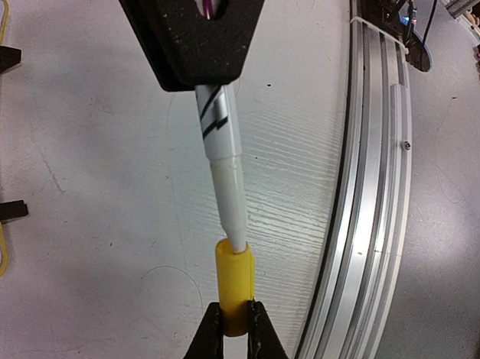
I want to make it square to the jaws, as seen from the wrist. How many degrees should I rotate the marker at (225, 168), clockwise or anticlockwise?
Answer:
turn it clockwise by 8°
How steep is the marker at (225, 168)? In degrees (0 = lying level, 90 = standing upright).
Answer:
24°
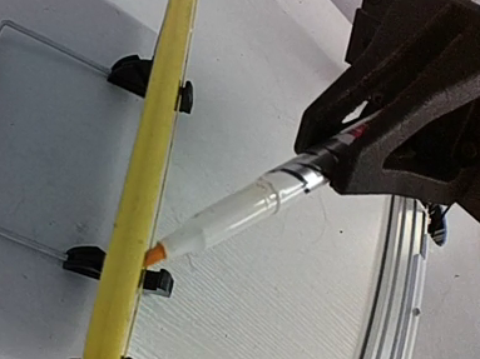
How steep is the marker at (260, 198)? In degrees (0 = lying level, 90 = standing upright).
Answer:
19°
